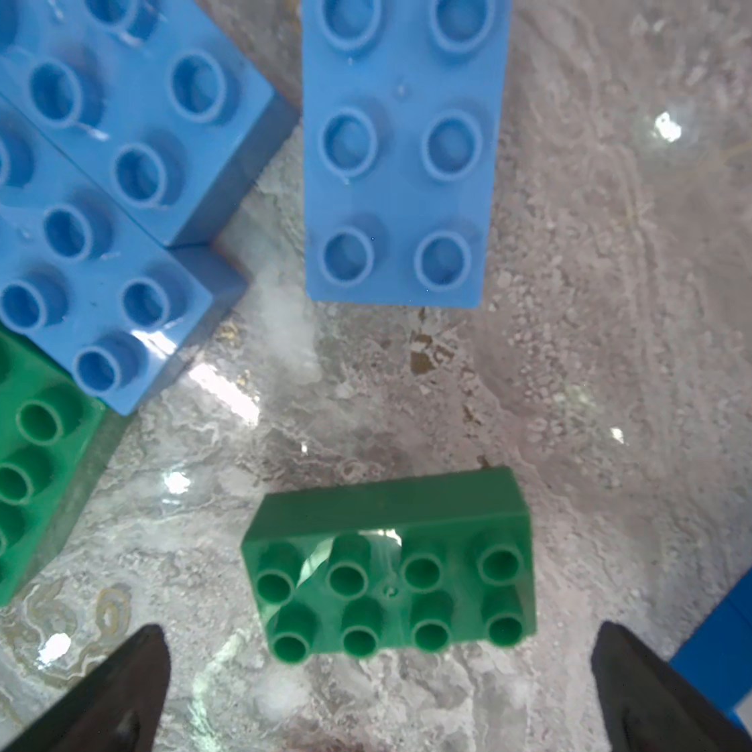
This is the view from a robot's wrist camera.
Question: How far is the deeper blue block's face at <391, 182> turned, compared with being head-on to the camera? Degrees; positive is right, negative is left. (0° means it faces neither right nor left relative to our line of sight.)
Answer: 0

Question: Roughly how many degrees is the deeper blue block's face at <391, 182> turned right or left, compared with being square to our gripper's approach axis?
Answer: 2 degrees left

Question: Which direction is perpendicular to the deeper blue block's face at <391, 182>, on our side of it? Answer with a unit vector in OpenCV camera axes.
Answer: [-0.04, 0.32, -0.95]

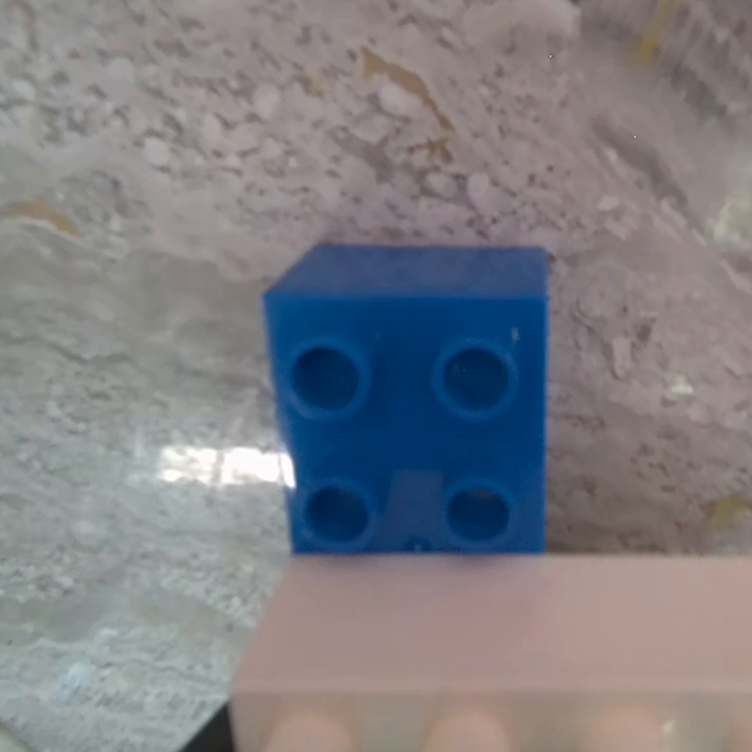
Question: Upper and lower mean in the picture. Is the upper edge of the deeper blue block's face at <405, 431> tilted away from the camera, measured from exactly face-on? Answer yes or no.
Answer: no

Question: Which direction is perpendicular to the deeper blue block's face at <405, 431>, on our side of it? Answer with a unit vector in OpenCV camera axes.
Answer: [-0.20, 0.32, -0.93]

